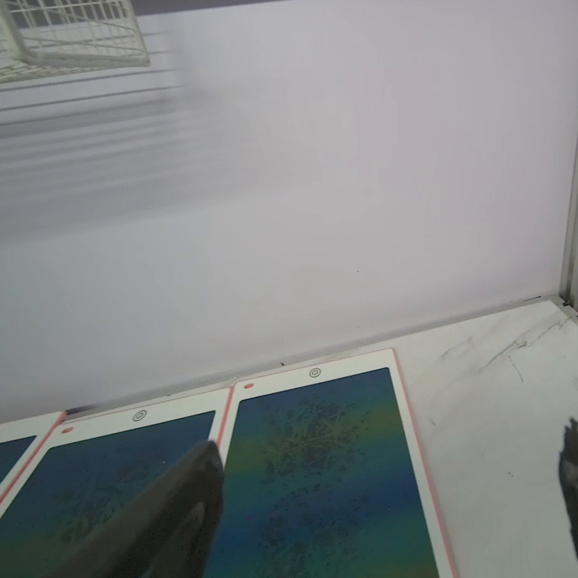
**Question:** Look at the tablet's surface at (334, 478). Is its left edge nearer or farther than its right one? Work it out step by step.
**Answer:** Normal (right, down, forward): (-0.22, -0.85, -0.48)
Result: farther

